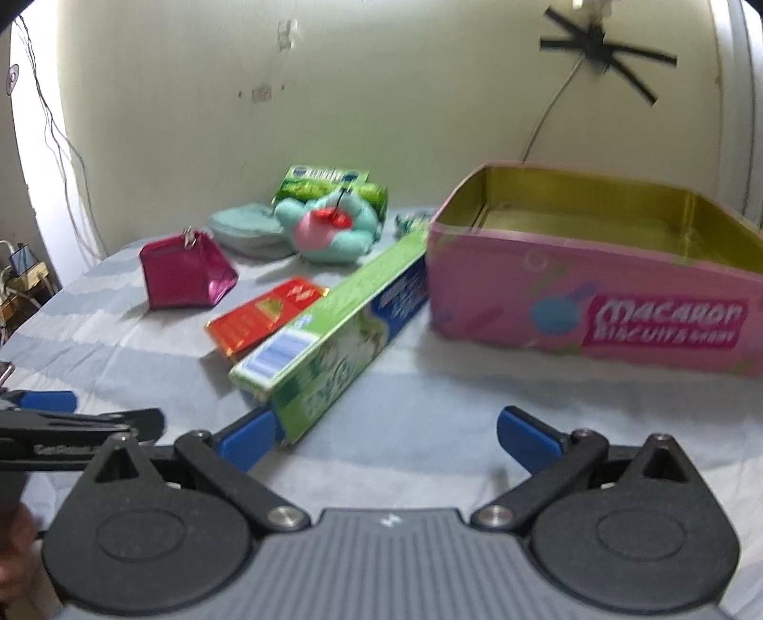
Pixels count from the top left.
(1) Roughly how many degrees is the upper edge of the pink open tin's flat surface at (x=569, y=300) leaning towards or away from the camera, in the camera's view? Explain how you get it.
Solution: Normal (right, down, forward): x=-0.38, y=0.52, z=-0.76
Result: 30 degrees towards
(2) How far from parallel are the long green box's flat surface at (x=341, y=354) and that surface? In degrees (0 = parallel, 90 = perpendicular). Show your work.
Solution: Normal (right, down, forward): x=0.83, y=0.17, z=-0.54
Other normal: x=-0.38, y=0.52, z=-0.76
Result: 80 degrees
